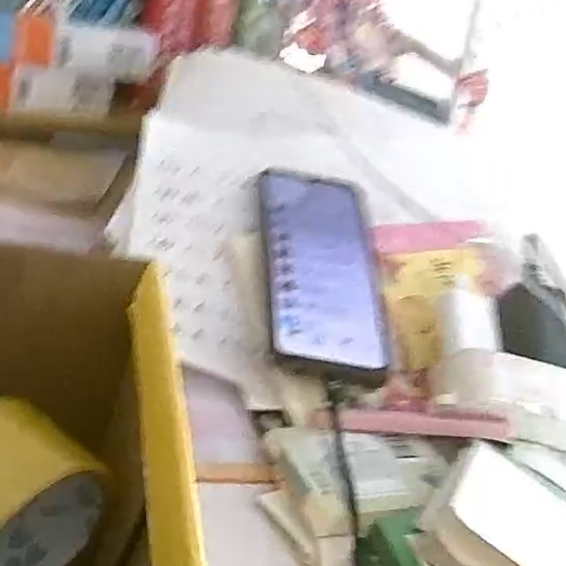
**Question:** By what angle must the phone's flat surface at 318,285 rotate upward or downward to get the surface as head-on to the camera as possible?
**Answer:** Turn it downward by 43°.

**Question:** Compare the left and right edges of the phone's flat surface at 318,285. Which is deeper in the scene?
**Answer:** The right edge.

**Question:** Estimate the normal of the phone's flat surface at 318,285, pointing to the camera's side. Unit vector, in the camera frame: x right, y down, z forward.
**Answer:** [0.25, -0.65, -0.72]

